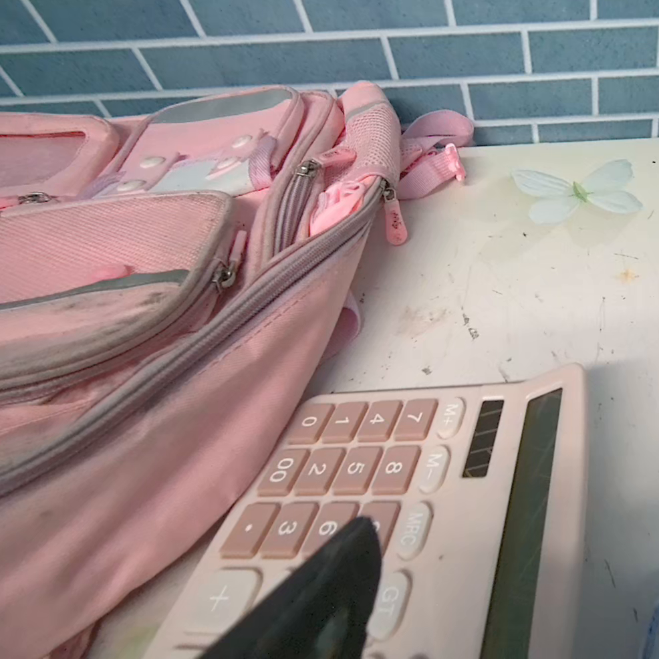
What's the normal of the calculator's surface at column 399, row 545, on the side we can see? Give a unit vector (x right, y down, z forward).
(-0.49, -0.69, -0.53)

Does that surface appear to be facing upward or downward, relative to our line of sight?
upward

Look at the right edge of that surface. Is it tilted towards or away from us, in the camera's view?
towards us

